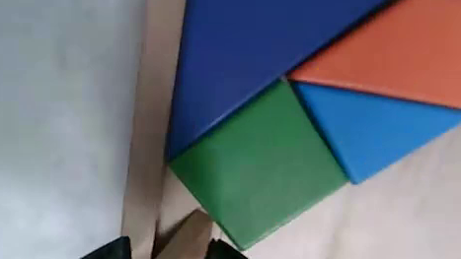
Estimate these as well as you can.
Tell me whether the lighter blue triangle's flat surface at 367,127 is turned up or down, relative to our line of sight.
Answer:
Down
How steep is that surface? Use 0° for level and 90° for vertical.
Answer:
6°
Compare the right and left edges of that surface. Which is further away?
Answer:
The right edge
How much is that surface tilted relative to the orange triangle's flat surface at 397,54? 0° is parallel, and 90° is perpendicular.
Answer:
3°
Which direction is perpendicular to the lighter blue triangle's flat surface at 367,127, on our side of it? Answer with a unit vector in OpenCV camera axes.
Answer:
x=0.18, y=0.18, z=-0.97
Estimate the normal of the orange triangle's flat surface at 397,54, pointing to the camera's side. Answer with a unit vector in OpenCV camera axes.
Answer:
x=0.20, y=0.13, z=-0.97
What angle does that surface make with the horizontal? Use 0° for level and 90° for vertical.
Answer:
8°
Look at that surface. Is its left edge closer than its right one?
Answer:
Yes
